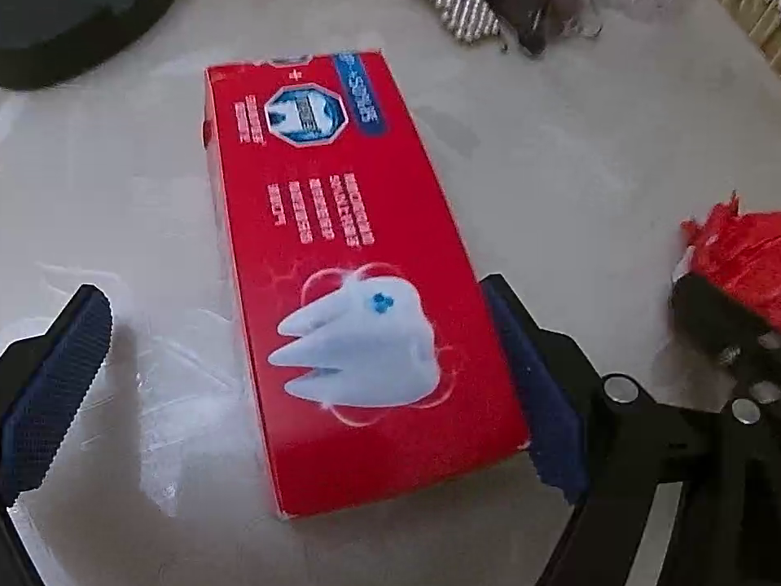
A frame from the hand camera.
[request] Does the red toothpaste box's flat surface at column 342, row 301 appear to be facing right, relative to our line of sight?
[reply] Yes.
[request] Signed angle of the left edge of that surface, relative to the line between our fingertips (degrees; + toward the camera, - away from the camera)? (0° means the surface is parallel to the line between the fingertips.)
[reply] 1
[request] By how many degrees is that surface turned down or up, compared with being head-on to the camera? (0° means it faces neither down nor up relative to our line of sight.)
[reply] Up by 23°.
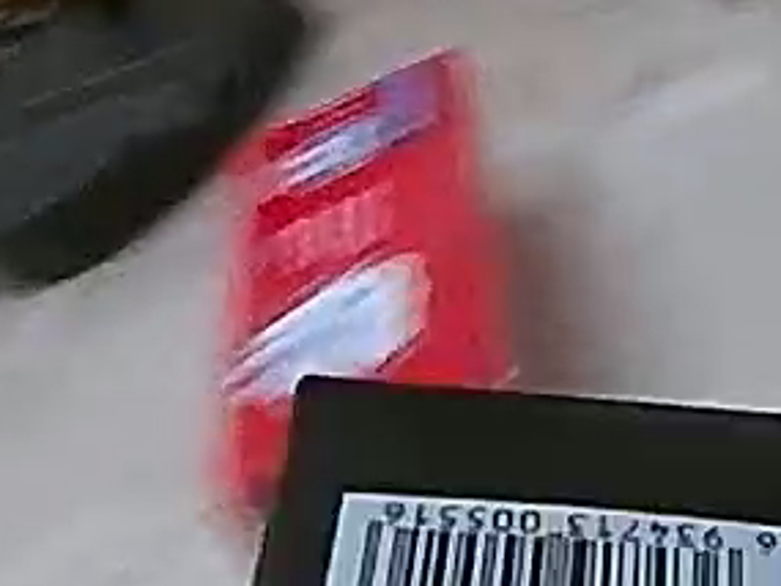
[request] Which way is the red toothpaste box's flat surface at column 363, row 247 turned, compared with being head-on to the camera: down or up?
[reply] Up.
